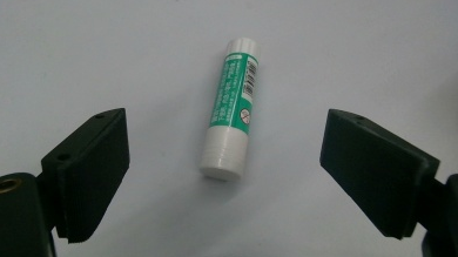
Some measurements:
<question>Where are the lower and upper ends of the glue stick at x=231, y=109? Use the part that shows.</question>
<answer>x=219, y=179 and x=244, y=37</answer>
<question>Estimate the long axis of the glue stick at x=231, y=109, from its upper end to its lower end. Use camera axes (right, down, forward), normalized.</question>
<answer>(-0.16, 0.91, -0.39)</answer>
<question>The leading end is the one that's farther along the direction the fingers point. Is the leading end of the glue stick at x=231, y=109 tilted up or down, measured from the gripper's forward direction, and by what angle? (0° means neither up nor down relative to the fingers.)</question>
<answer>Up by 48°.</answer>
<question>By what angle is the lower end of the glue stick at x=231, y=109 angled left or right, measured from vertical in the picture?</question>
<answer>Left by 10°.</answer>
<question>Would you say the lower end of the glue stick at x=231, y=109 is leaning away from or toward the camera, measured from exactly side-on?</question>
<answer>Toward.</answer>
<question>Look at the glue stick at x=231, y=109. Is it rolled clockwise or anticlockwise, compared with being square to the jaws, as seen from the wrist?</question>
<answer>Clockwise.</answer>
